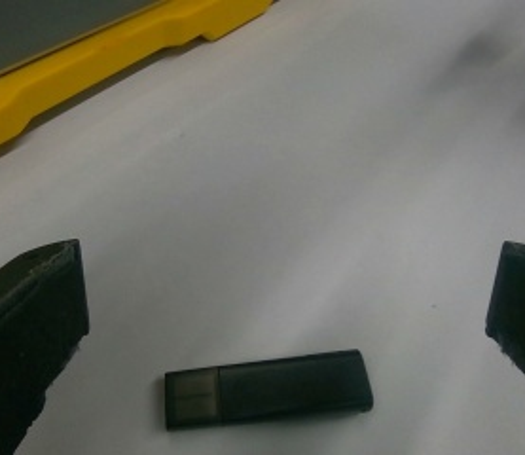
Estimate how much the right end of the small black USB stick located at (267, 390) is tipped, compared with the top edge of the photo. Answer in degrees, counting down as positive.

-7

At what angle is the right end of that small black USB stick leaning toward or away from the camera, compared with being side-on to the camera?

9 degrees away from the camera

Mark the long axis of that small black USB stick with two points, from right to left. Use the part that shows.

(368, 377) and (165, 403)

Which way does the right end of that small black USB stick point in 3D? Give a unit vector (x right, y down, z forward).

(0.98, -0.07, 0.17)

